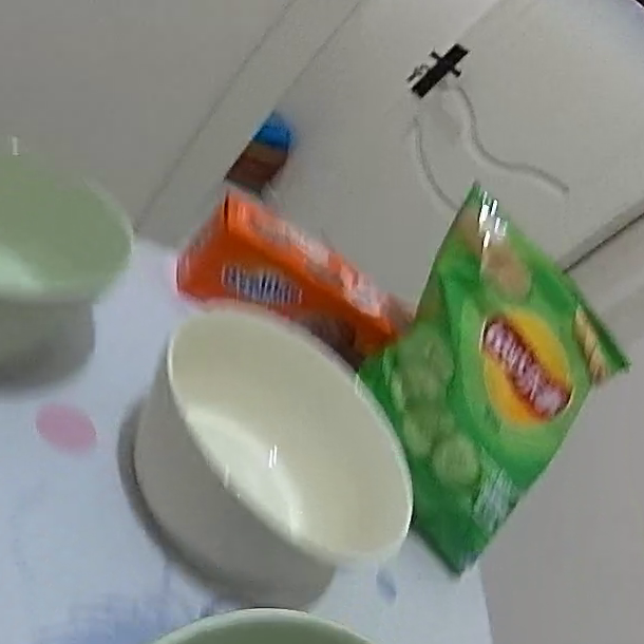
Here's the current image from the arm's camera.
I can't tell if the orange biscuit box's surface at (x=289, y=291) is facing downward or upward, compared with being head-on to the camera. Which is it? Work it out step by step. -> Normal (right, down, forward): x=0.04, y=0.53, z=-0.85
Result: down
